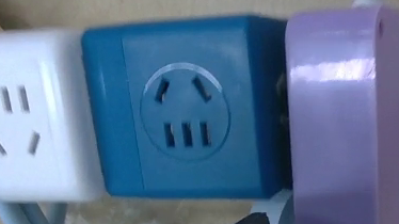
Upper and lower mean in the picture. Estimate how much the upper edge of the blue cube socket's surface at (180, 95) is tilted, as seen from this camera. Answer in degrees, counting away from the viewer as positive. -7
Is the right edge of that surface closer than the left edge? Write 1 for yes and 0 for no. 1
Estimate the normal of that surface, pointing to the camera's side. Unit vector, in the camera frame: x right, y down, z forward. [-0.47, 0.14, -0.87]
